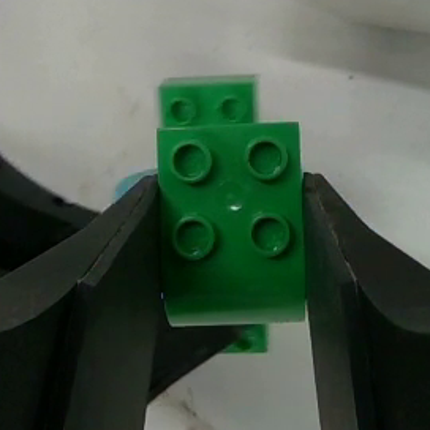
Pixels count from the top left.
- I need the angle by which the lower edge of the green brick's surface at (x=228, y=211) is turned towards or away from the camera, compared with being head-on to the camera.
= 2° away from the camera
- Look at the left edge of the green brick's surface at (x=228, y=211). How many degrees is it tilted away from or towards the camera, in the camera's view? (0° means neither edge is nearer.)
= 7° away from the camera
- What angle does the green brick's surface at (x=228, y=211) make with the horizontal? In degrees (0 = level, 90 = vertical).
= 37°
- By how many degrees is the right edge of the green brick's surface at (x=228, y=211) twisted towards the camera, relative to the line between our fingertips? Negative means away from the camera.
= 4
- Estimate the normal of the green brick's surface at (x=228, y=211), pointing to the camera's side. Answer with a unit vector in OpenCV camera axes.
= [-0.14, 0.04, -0.99]
